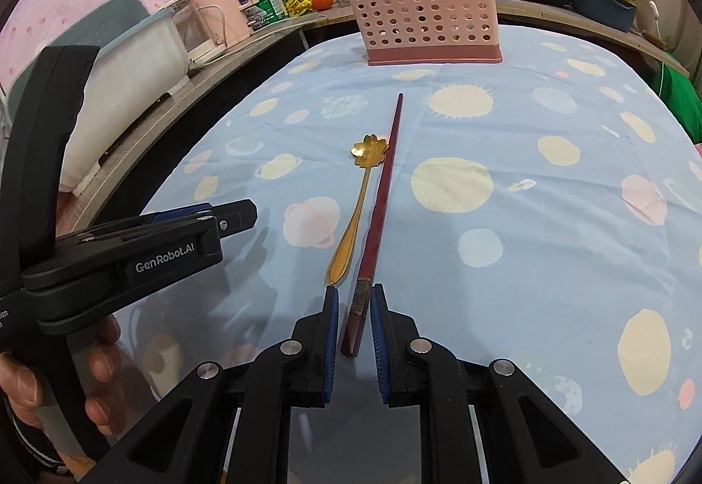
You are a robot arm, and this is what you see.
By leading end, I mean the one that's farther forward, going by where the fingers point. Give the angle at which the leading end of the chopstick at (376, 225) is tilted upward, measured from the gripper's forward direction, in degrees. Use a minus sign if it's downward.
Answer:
41
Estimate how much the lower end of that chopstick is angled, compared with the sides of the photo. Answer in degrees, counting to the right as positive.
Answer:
-12
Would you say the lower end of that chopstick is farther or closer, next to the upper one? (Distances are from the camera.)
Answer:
closer
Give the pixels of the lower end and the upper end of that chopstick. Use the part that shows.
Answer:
(347, 356) and (401, 93)
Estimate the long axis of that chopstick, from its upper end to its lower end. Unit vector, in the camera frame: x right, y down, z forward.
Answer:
x=-0.22, y=0.83, z=-0.51
